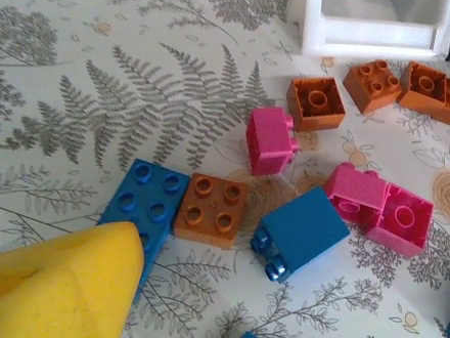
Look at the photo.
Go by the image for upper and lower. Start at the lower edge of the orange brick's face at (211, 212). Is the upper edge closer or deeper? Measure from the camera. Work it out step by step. Normal (right, down, forward): x=0.06, y=-0.37, z=-0.93
Result: deeper
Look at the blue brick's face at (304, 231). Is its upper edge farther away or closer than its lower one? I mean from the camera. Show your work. Normal (right, down, forward): x=0.05, y=-0.42, z=-0.91
Result: farther away
